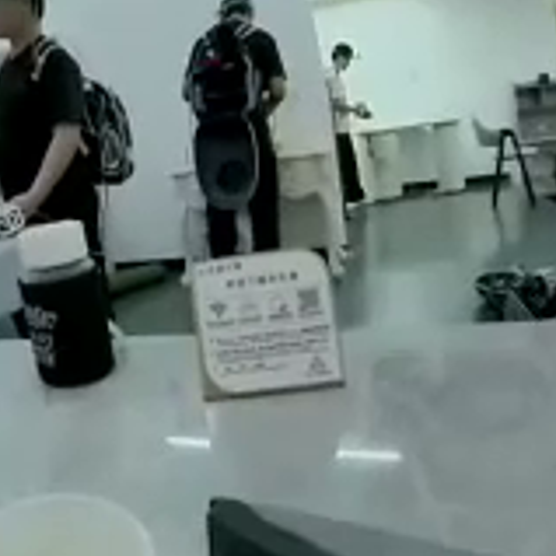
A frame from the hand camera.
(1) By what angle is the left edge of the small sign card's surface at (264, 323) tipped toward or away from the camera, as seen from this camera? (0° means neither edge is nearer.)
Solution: Toward by 5 degrees.
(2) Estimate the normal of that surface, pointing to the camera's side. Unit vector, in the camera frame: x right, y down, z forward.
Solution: (0.12, -0.10, -0.99)
